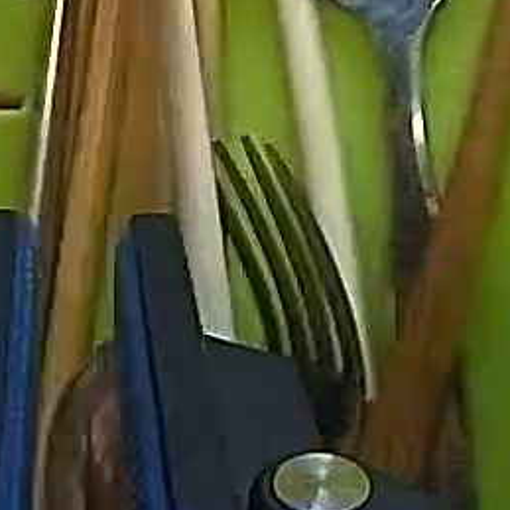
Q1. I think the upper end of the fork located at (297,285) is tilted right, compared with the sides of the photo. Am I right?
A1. no

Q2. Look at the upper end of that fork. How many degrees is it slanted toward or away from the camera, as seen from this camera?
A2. 3° away from the camera

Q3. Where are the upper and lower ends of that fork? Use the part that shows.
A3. (238,132) and (355,437)

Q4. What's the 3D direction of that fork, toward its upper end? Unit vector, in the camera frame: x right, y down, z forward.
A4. x=-0.36, y=-0.93, z=0.09

